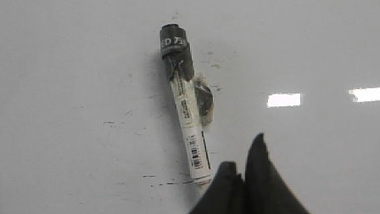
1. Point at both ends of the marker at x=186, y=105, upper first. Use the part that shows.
x=168, y=24 and x=204, y=185
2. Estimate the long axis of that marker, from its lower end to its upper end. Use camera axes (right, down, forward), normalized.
[-0.22, -0.98, 0.01]
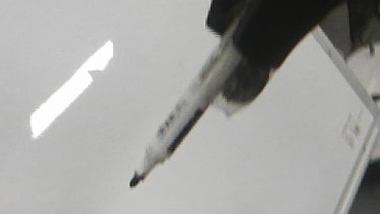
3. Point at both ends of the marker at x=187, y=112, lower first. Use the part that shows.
x=132, y=187 and x=246, y=31
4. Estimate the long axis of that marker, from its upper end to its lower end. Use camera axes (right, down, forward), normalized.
[-0.56, 0.75, 0.35]
